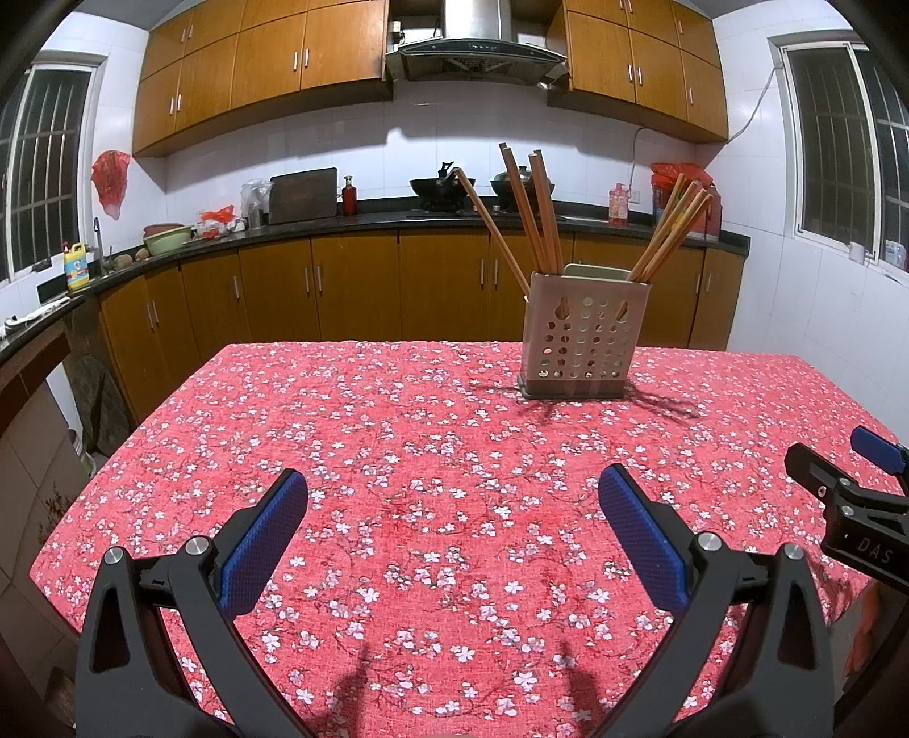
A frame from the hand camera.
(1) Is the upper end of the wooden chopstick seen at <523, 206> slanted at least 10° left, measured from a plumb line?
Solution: yes
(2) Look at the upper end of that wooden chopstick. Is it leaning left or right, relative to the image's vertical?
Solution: left
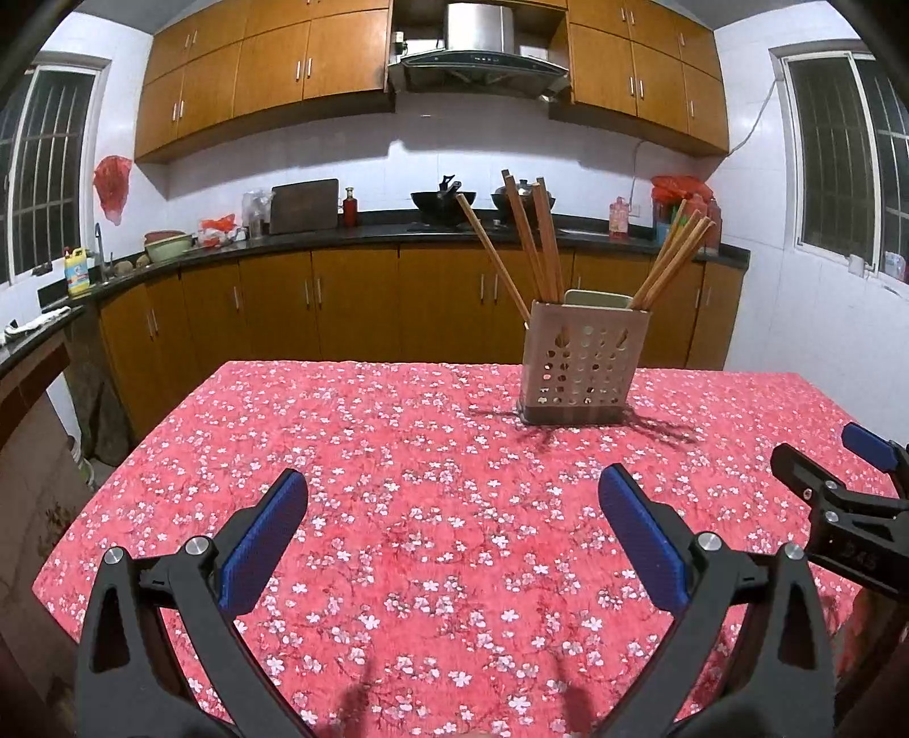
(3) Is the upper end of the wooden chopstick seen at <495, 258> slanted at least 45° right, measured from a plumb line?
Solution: no
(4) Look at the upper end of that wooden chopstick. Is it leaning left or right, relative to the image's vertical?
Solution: left
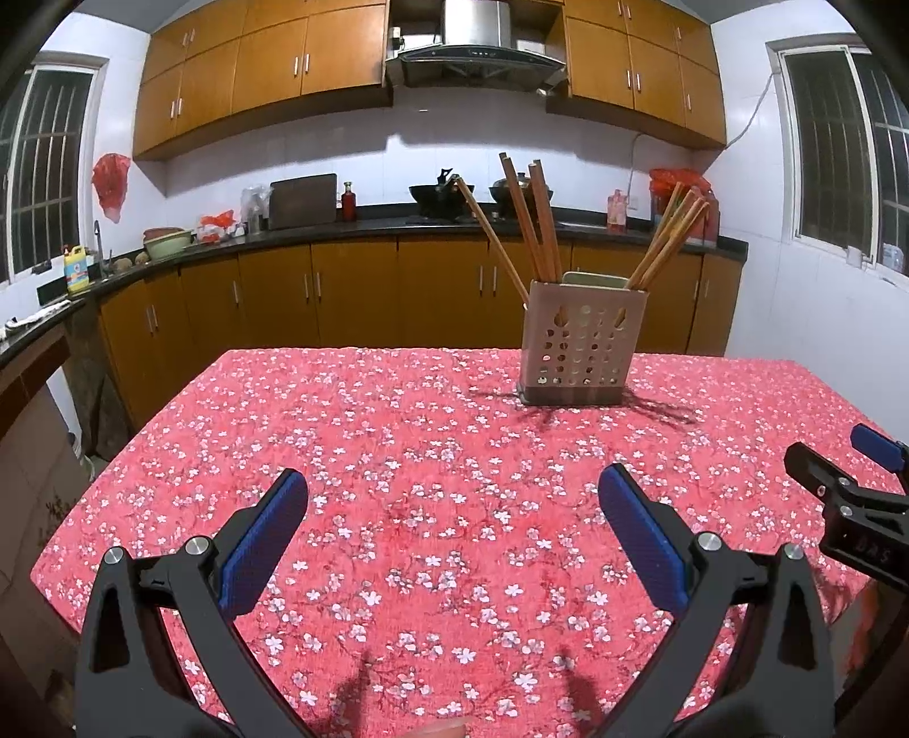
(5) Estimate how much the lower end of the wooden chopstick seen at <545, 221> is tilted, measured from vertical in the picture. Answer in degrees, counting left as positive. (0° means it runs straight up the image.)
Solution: -11
